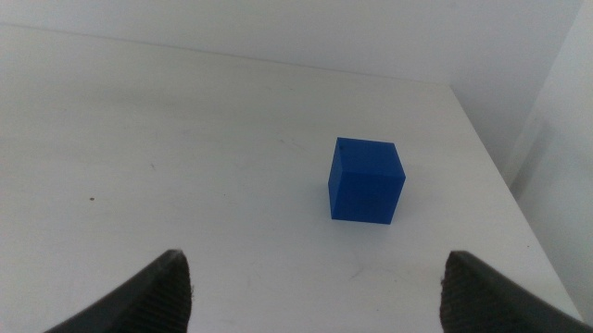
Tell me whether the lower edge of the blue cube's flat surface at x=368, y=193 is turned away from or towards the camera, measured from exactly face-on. away from the camera
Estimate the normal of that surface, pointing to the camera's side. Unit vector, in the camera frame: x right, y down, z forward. (-0.02, 0.63, -0.78)
